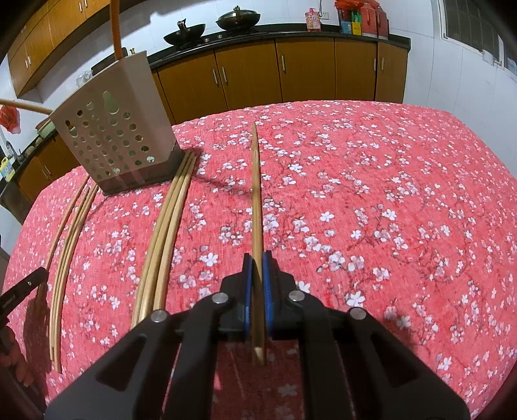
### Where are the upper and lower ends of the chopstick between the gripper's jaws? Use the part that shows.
(255, 123) and (259, 365)

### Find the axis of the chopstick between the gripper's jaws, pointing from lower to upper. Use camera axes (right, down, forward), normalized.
x=-0.02, y=-0.76, z=0.66

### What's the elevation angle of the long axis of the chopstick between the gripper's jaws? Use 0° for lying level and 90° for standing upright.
1 degree

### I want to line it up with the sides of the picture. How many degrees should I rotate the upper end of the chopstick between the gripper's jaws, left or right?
turn it right by 1 degree

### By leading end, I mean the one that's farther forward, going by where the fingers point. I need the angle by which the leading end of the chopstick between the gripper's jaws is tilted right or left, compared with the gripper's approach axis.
left by 1 degree

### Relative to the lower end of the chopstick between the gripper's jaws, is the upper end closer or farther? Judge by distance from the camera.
farther

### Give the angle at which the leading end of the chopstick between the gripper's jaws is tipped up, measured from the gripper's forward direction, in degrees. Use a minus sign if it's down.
34

